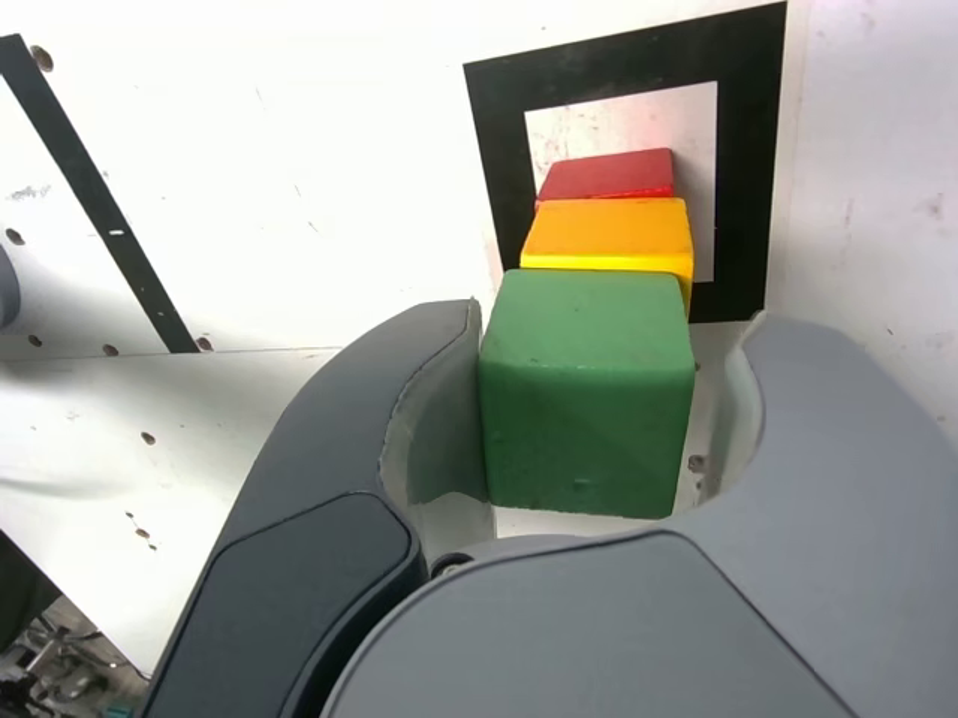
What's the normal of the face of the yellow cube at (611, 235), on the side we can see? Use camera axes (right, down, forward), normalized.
x=-0.12, y=-0.81, z=-0.58
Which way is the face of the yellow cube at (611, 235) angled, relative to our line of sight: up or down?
Up
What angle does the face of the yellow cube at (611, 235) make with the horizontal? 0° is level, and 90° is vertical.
89 deg
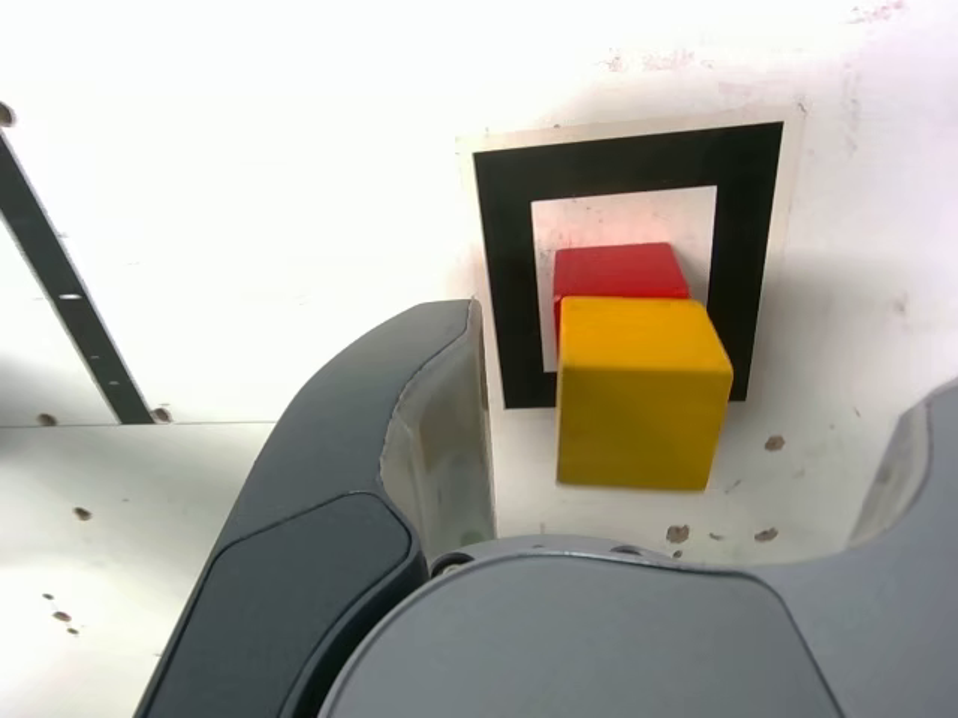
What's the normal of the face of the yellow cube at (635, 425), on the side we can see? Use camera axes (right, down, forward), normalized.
x=-0.13, y=0.48, z=-0.87
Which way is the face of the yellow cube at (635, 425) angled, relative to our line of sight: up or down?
Down
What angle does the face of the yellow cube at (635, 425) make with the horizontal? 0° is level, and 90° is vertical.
3 deg
